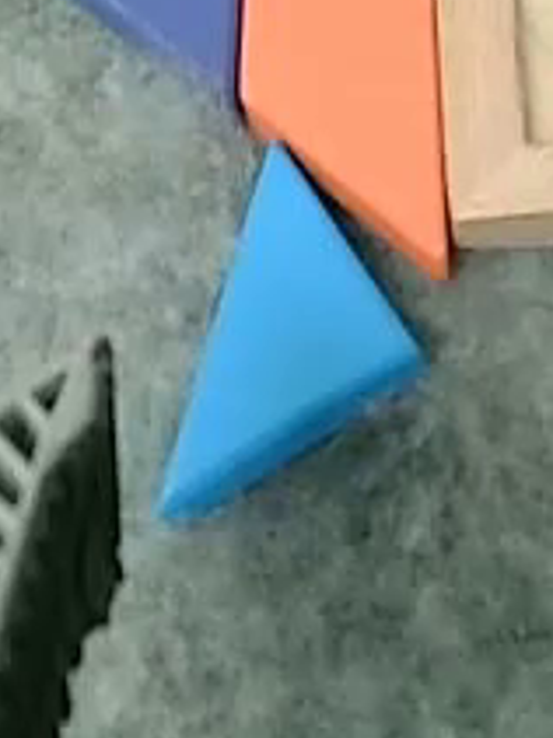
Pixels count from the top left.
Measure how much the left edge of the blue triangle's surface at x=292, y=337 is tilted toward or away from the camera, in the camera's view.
away from the camera by 15°
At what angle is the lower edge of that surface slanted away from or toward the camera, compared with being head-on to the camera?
toward the camera by 25°
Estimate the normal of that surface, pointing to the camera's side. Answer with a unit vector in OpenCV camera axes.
(-0.24, -0.40, -0.88)
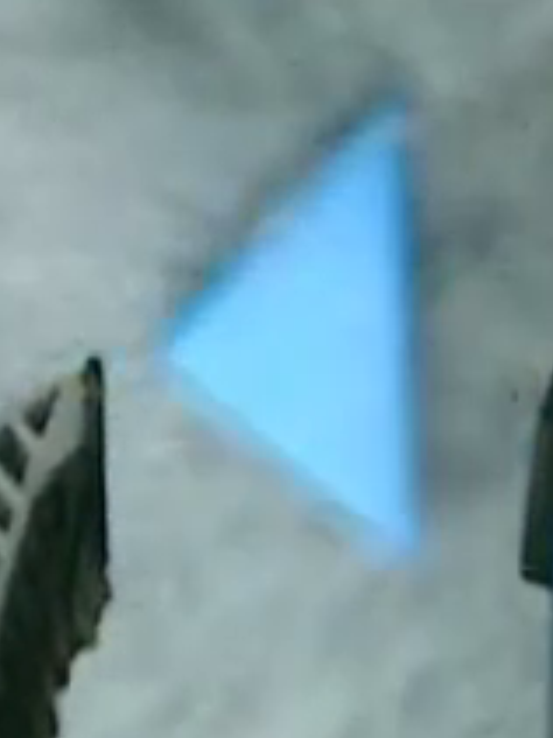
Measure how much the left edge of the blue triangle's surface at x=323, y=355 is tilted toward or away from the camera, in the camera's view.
away from the camera by 2°
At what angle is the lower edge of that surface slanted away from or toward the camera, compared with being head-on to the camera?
away from the camera by 25°
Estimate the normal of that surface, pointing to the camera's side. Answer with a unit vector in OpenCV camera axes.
(-0.06, 0.43, -0.90)
